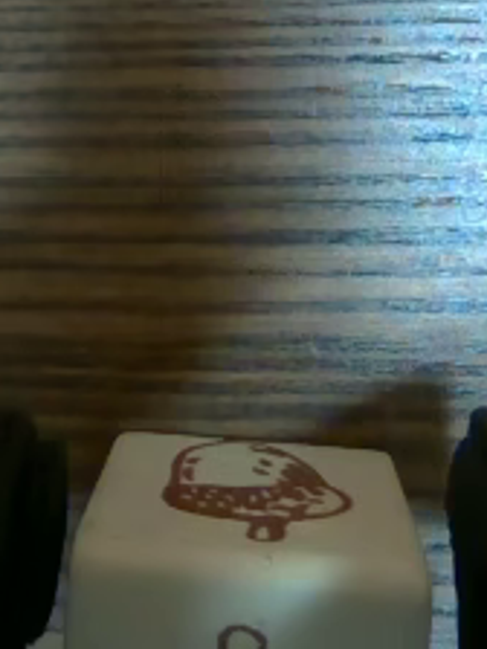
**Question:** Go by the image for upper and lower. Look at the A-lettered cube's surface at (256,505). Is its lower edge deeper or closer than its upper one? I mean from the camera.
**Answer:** Closer.

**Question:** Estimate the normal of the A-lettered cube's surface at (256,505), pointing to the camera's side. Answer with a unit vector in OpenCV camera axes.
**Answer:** (0.07, -0.96, -0.27)

